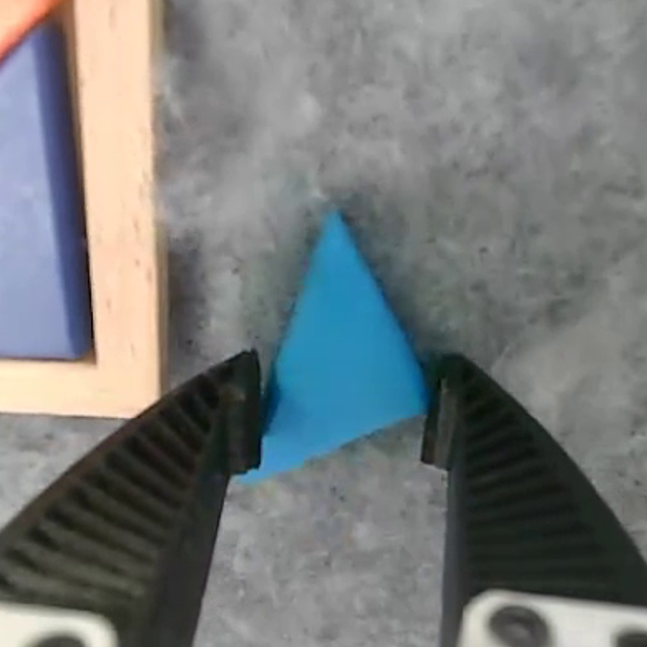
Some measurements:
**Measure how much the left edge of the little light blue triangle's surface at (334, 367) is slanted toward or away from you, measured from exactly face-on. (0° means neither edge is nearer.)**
toward me by 2 degrees

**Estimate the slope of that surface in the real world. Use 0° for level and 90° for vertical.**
5 degrees

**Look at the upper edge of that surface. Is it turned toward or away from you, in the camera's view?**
toward me

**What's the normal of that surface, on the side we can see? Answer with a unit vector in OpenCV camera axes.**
(0.01, 0.42, -0.91)

